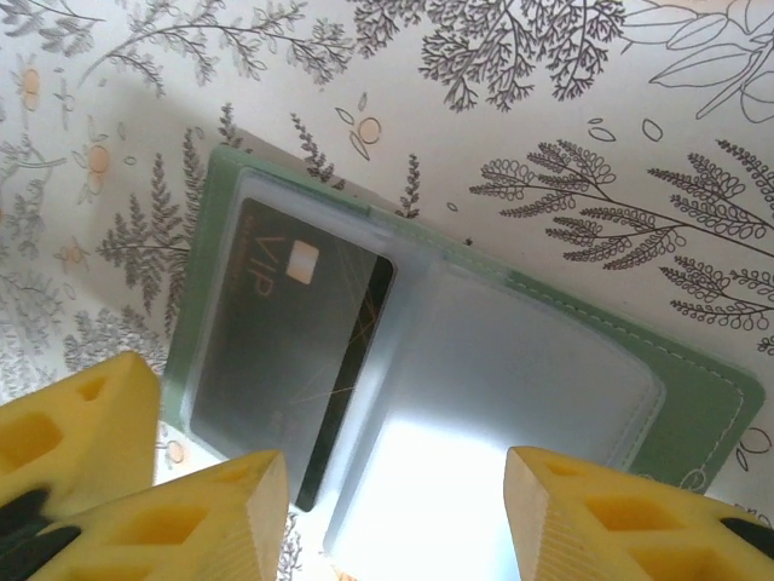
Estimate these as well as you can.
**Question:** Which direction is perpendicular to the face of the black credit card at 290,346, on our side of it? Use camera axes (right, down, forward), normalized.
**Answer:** (-0.43, 0.14, -0.89)

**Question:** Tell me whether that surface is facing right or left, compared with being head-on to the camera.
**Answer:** Left

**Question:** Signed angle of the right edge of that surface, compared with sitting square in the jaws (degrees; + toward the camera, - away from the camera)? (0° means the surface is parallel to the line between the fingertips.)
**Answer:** 26

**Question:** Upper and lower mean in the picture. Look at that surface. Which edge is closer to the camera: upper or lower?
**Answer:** Upper

